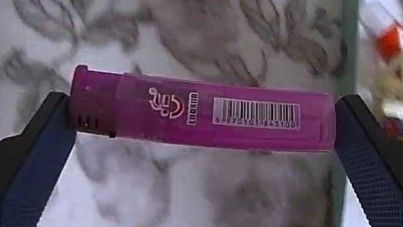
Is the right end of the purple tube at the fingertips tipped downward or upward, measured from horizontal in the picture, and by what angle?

downward by 6°

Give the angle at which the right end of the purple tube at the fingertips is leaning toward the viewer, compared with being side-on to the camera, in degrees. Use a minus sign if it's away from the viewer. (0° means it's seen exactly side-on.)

-3

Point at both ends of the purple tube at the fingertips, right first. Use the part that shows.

<335, 125> and <69, 96>

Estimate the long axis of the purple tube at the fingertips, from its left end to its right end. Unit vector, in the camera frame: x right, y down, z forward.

[0.99, 0.11, 0.05]

